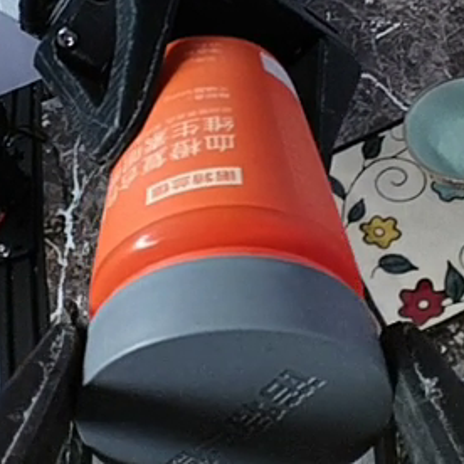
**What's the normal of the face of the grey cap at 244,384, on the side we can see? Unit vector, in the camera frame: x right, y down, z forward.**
[0.03, 0.54, -0.84]

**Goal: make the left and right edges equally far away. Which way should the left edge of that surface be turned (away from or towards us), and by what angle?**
turn it away from us by 4°

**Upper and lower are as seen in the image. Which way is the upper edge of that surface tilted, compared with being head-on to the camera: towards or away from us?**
towards

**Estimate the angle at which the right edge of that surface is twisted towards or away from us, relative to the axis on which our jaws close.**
away by 2°

